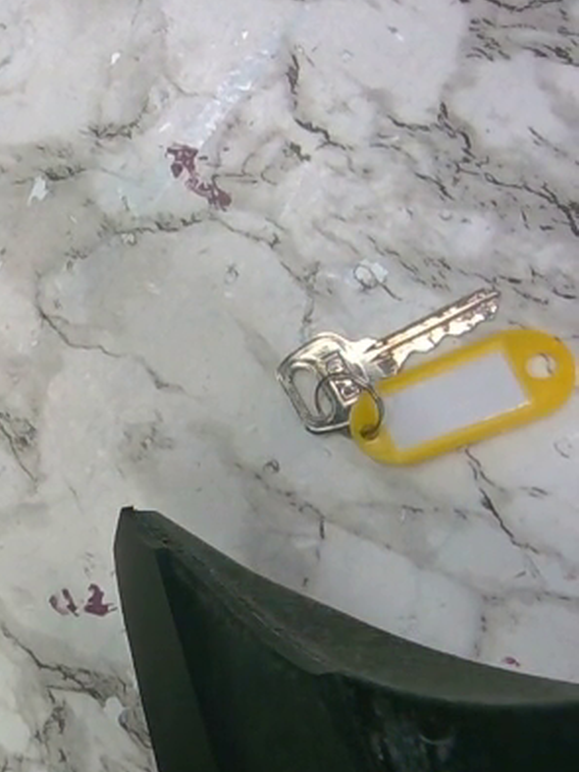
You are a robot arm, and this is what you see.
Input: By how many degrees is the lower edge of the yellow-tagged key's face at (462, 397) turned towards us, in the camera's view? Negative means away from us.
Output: 5
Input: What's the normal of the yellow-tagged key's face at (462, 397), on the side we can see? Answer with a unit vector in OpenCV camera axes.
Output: (-0.09, -0.09, -0.99)
